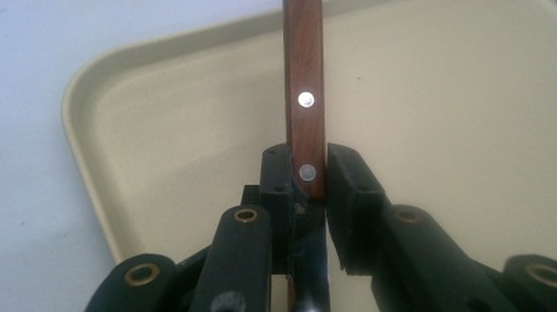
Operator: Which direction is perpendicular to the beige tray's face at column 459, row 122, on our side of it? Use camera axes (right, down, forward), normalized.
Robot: [0.21, -0.41, -0.89]
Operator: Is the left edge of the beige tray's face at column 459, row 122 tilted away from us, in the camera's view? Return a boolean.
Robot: false
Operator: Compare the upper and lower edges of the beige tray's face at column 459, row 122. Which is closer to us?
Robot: lower
